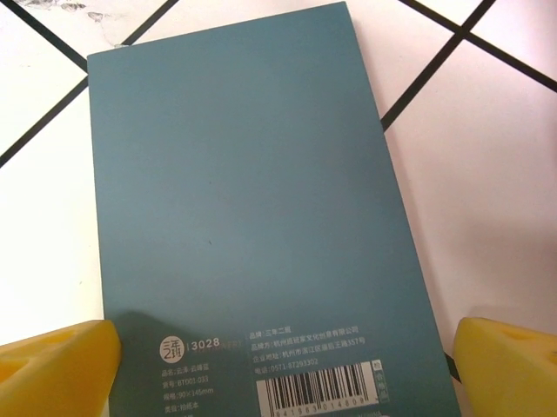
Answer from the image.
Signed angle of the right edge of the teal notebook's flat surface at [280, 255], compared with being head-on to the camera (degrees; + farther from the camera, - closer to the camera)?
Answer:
-1
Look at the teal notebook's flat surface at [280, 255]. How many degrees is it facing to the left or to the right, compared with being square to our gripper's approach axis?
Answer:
to the left by 1°
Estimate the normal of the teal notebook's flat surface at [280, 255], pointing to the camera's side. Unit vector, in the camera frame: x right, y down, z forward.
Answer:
[-0.03, -0.24, -0.97]
